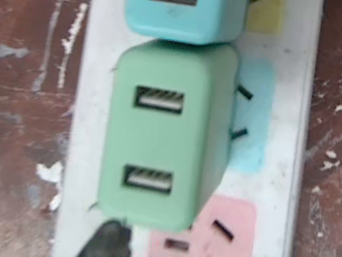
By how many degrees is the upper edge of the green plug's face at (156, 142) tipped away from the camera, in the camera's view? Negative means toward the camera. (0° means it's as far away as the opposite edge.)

-13

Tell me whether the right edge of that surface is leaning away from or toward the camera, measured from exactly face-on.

Toward the camera

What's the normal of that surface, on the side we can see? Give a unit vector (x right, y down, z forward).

(-0.26, 0.19, -0.95)

